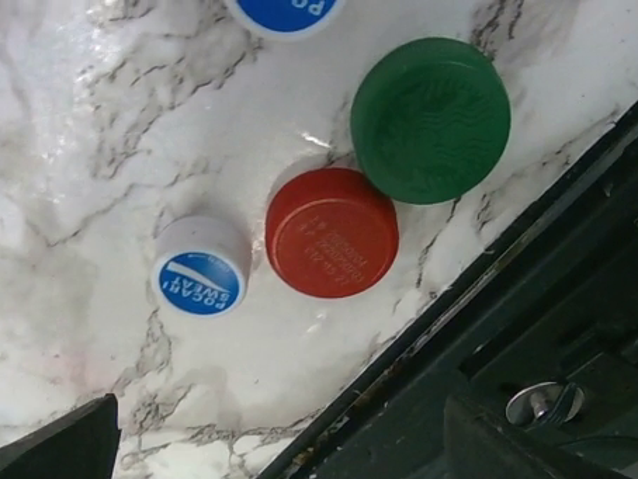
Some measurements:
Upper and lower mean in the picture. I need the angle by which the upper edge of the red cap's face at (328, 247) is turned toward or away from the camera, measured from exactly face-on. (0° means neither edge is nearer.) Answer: 35 deg toward the camera
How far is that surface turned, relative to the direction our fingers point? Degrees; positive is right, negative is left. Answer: 1
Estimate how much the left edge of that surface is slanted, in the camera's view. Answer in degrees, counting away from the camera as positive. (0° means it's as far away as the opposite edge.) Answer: -4
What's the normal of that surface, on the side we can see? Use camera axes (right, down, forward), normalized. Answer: [0.04, 0.55, -0.83]
